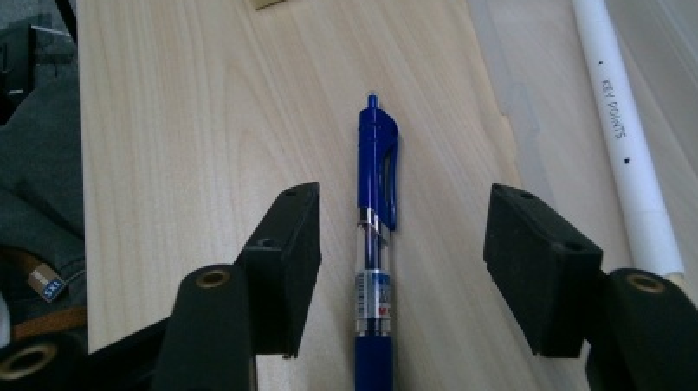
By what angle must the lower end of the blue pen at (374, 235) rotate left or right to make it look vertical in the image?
Turn it right by 2 deg.
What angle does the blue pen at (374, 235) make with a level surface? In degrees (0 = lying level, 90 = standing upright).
1 deg.
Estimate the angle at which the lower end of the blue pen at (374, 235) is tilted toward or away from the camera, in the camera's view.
Toward the camera by 21 deg.
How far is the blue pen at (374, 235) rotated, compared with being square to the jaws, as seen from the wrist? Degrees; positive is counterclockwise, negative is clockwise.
-3
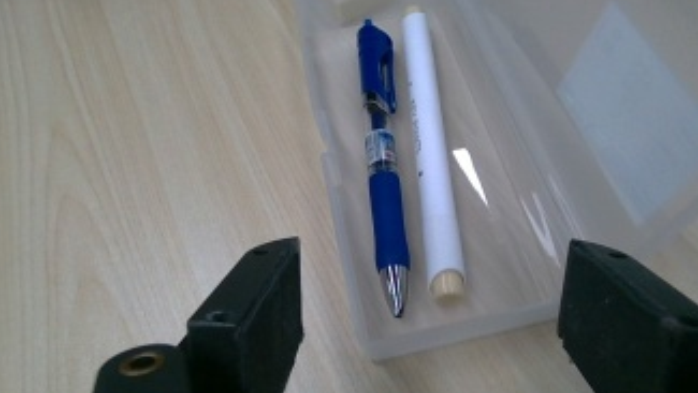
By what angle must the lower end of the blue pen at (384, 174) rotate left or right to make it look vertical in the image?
Turn it left by 4 deg.
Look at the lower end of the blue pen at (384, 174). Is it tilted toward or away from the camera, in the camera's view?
Toward the camera.
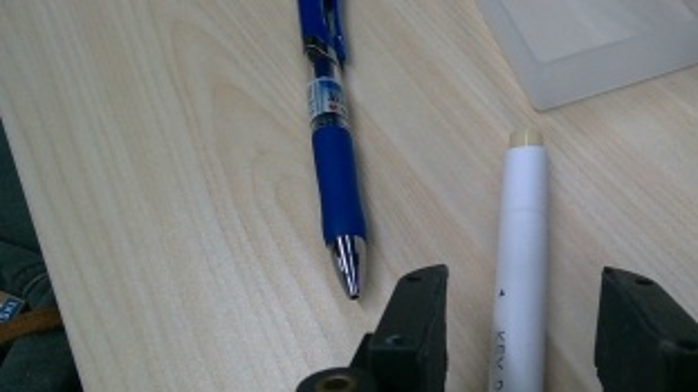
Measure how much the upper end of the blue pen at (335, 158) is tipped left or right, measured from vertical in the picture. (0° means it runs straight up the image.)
Left by 6 deg.
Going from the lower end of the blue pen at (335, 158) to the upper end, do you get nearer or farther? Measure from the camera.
Farther.
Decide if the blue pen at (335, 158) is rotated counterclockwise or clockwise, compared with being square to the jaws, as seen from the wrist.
Counterclockwise.
